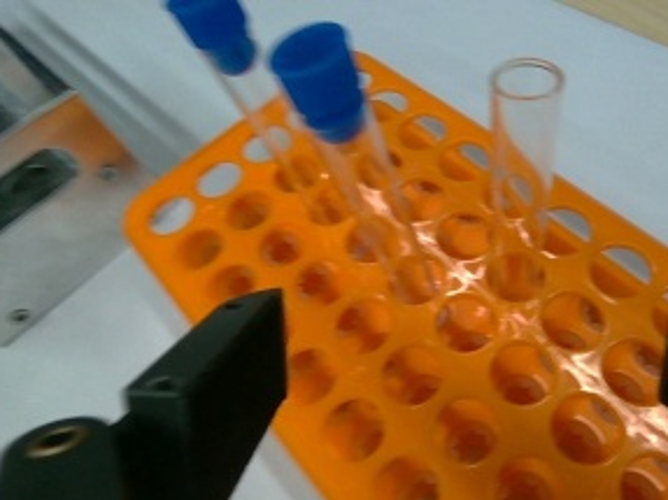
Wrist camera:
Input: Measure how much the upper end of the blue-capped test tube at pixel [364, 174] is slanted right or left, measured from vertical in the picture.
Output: Left by 25 degrees
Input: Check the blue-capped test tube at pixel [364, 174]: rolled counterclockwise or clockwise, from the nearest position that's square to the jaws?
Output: Counterclockwise
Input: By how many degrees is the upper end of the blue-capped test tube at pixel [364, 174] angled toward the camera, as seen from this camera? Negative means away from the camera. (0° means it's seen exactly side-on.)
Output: 53
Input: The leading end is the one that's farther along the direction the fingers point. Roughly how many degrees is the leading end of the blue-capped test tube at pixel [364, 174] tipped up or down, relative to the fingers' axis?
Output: Down by 45 degrees
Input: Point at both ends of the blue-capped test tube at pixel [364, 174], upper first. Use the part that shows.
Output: [297, 30] and [424, 301]
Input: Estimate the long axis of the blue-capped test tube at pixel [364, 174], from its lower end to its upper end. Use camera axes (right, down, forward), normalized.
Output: (-0.34, -0.49, -0.80)
